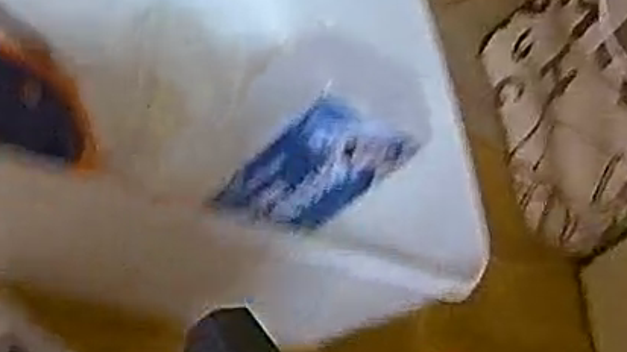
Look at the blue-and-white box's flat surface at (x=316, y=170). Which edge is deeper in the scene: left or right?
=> right
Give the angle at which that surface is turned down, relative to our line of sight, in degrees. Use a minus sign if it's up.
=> 54
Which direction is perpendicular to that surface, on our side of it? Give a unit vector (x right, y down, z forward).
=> [0.14, 0.81, -0.57]
